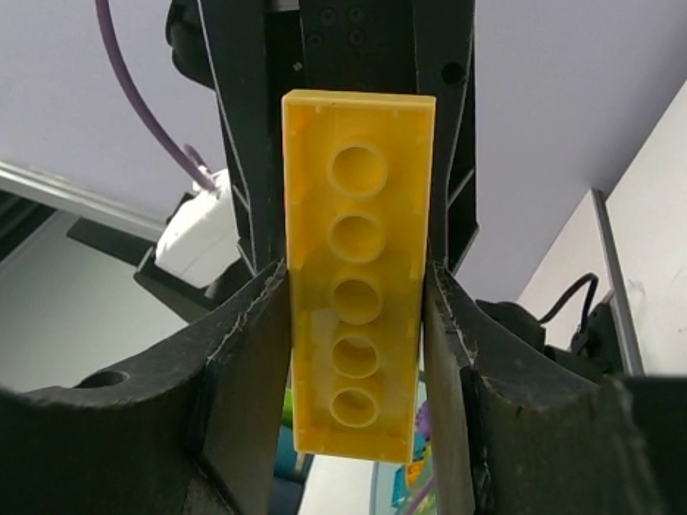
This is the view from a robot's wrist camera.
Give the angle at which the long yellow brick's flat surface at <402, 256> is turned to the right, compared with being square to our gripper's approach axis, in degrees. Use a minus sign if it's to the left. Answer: -4
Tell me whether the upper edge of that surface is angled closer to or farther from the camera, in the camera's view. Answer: closer
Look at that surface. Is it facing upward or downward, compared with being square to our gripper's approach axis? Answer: up
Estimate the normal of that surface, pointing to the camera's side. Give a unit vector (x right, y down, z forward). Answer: [-0.13, 0.40, -0.91]
